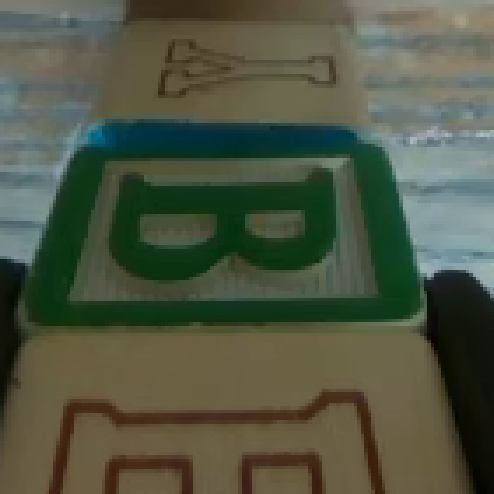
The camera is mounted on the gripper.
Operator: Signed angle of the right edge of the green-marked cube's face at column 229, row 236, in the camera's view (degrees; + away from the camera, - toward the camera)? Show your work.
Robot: Normal (right, down, forward): x=0.03, y=-0.82, z=-0.57
Result: 3
